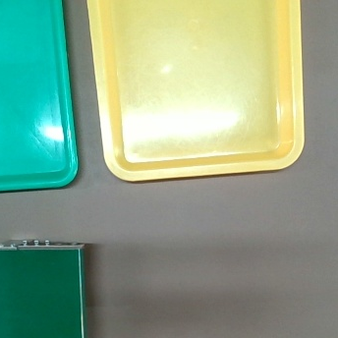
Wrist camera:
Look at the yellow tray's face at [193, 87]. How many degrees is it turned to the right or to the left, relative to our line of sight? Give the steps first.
Normal (right, down, forward): (-0.01, -0.01, -1.00)
Result: 3° right
